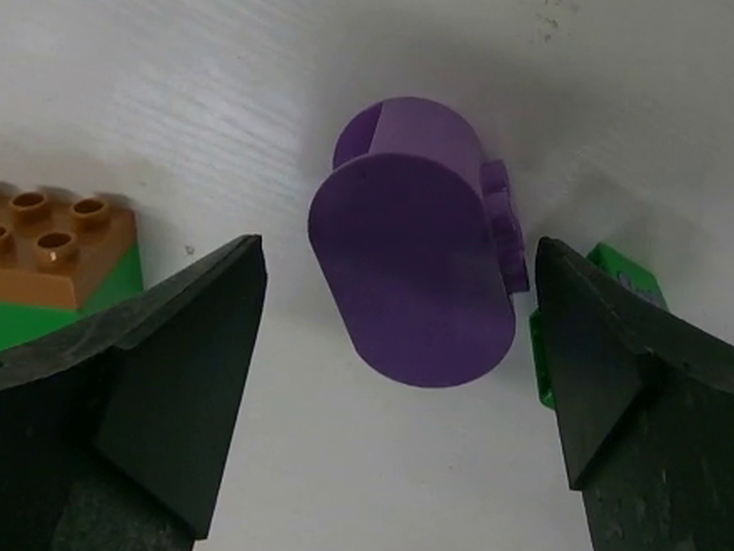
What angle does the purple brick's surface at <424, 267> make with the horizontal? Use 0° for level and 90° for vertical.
1°

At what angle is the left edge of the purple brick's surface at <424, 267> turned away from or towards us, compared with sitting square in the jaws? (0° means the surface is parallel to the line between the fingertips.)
Away from us by 2°

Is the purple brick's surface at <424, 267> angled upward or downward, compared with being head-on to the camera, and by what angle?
Downward by 35°

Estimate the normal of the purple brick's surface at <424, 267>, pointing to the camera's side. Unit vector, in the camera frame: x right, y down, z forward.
[-0.11, 0.59, -0.80]

